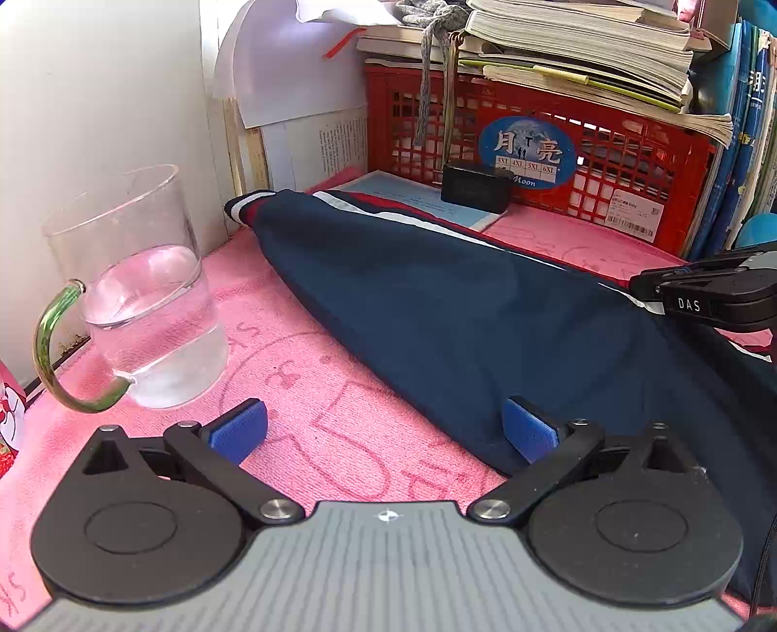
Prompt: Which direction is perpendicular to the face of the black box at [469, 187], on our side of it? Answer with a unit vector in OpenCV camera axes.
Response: (-0.44, 0.43, -0.79)

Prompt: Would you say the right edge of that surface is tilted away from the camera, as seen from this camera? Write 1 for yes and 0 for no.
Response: 0

